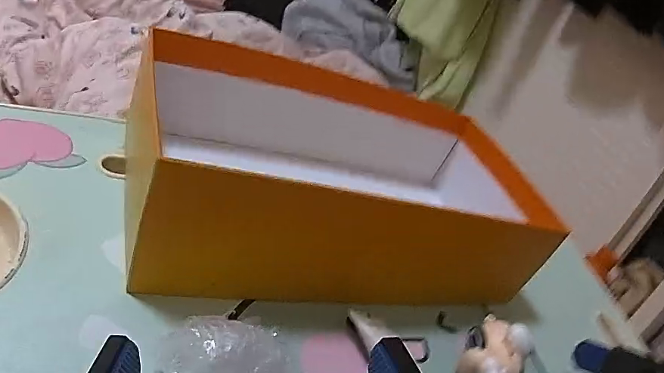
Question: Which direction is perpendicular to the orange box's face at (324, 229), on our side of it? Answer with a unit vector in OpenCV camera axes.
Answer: (0.31, 0.65, -0.69)

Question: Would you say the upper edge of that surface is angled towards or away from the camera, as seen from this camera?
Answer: Towards

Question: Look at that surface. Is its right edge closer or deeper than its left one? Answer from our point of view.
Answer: Deeper

